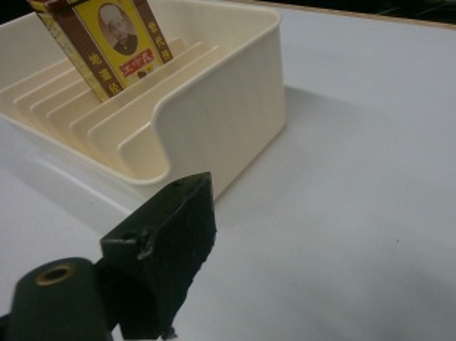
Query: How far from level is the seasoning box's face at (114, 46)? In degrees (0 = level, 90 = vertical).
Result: 90 degrees
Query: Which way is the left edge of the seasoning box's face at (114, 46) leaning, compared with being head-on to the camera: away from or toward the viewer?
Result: Toward
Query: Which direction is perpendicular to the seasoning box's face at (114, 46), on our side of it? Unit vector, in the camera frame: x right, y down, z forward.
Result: [0.71, 0.32, -0.63]
